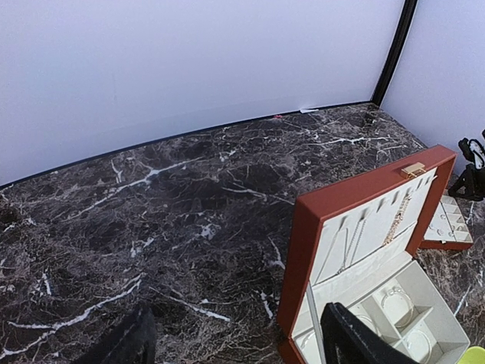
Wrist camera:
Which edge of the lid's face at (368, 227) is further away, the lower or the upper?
Lower

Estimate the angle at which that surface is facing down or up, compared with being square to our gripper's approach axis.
Down by 8°

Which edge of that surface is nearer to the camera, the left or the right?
Left

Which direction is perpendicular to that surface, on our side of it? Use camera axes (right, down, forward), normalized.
[0.43, 0.48, -0.76]

